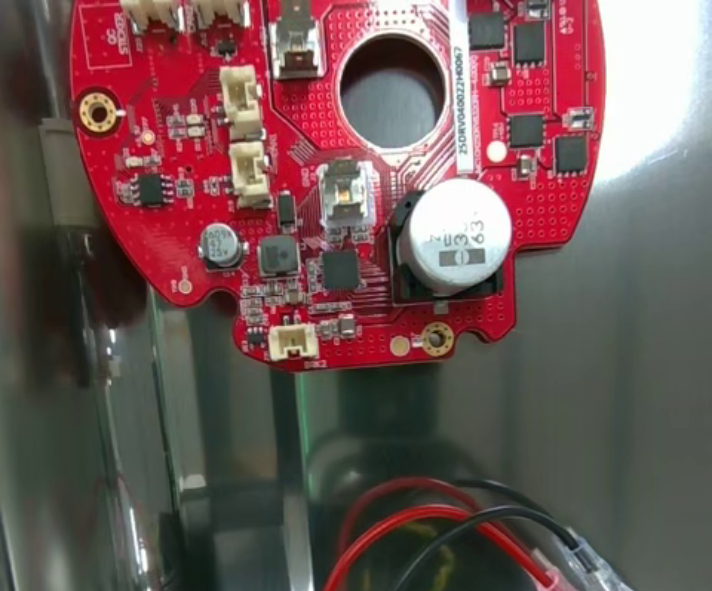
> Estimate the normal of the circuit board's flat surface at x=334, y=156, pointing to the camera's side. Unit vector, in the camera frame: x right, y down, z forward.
x=0.08, y=-0.12, z=-0.99
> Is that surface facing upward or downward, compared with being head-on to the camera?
Upward
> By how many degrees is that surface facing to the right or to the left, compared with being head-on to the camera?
3 deg to the right
